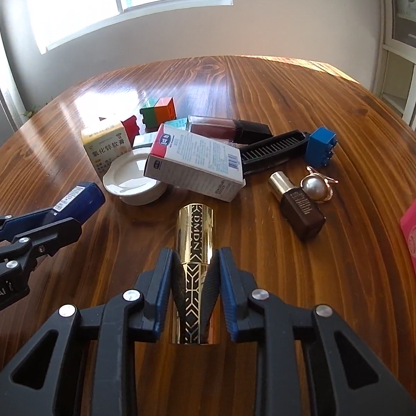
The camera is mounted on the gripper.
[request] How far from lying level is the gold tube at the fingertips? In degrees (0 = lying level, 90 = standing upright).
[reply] 5 deg
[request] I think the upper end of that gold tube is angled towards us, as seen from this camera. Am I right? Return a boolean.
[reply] False
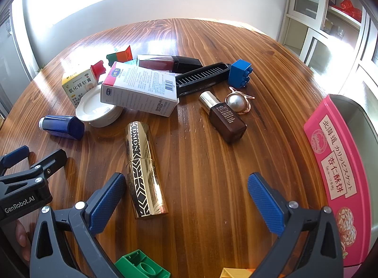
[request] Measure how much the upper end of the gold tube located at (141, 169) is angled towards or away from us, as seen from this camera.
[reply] Away from us by 27 deg
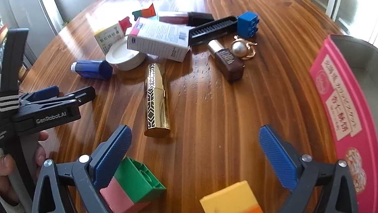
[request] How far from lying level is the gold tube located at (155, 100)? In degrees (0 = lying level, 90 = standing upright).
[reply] 0 deg
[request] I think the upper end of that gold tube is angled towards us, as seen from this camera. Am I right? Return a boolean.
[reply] False
